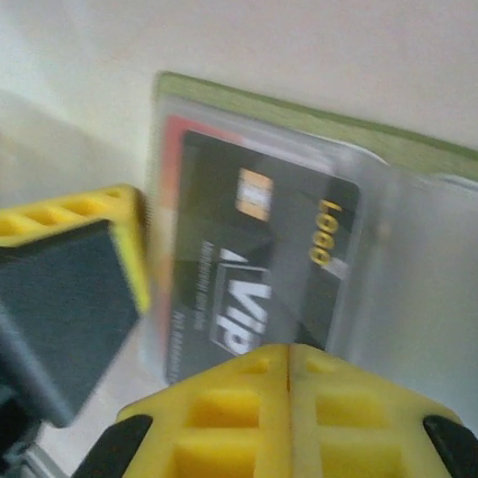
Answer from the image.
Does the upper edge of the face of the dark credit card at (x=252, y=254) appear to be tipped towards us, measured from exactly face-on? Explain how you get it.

Normal (right, down, forward): x=-0.65, y=0.23, z=-0.72
Result: yes

